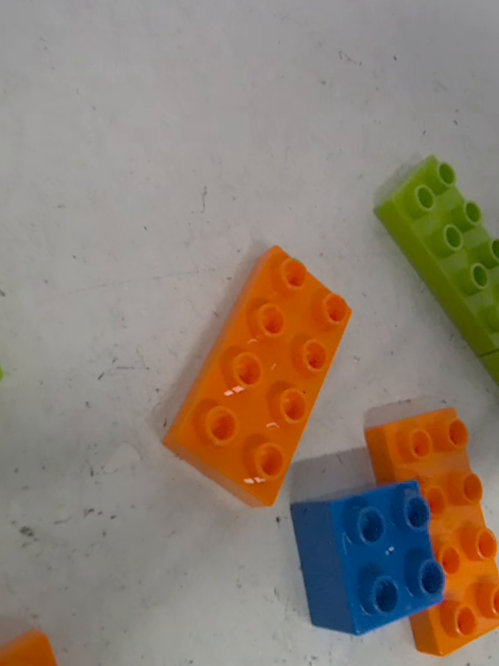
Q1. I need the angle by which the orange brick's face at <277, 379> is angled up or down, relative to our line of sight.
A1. 12 degrees up

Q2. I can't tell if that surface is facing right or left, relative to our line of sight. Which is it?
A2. Right

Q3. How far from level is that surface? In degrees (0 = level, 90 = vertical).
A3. 1 degree

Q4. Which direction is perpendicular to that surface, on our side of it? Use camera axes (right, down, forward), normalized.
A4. x=0.54, y=-0.23, z=-0.81

